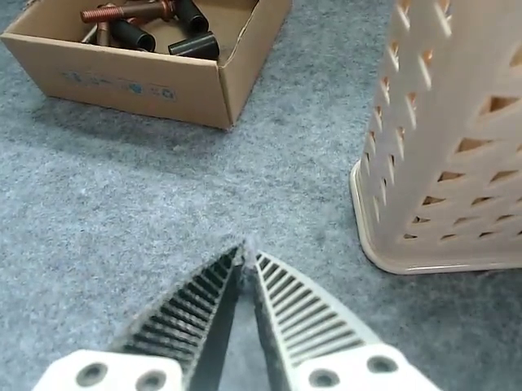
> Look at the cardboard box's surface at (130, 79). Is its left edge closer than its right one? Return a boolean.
False
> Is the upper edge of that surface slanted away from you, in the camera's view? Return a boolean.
False
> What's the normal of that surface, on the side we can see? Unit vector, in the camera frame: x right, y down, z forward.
x=-0.30, y=0.83, z=-0.48
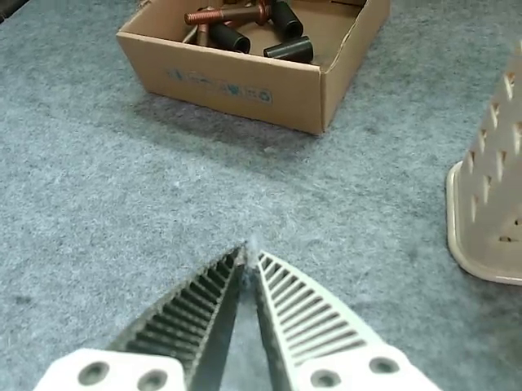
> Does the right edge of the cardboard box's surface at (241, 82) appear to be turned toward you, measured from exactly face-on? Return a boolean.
True
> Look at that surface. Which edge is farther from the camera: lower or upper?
Lower
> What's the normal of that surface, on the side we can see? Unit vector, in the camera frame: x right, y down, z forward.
x=-0.44, y=0.79, z=-0.43
